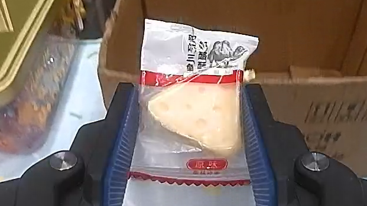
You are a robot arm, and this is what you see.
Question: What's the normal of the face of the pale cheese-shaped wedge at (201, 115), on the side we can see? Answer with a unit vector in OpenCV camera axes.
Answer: (-0.03, -0.35, -0.94)

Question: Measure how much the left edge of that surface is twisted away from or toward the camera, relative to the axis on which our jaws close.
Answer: 2° away

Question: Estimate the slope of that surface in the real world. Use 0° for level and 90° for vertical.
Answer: 18°

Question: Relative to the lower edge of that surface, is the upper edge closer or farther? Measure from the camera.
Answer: Farther

